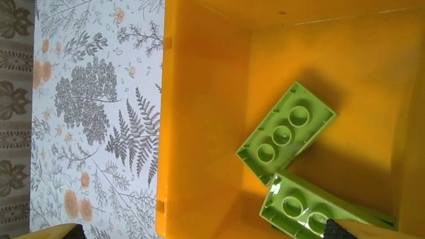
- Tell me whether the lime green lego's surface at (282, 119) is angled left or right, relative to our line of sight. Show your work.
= Normal (right, down, forward): x=-0.61, y=0.01, z=-0.80
Result: Left
